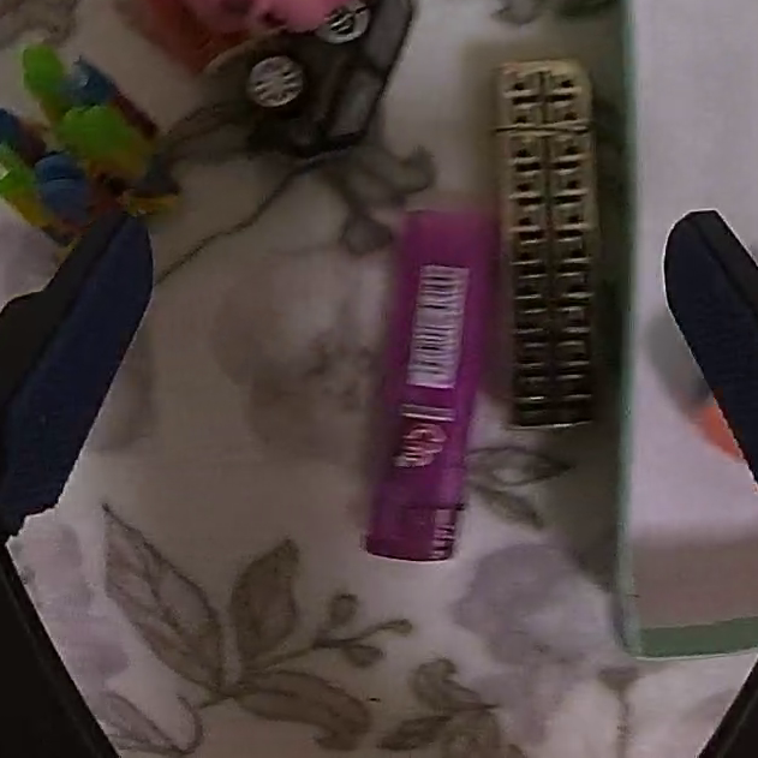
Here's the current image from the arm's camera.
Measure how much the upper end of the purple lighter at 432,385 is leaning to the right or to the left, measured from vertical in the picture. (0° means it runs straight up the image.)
8° right
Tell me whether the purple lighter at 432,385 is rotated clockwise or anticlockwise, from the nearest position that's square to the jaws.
clockwise
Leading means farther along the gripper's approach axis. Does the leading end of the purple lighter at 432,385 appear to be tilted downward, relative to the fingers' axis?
no
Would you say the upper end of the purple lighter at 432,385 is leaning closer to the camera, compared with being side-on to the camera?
yes
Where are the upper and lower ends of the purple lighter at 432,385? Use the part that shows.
455,207 and 407,560
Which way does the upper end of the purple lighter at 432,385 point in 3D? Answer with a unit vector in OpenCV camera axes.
(0.13, -0.98, -0.15)
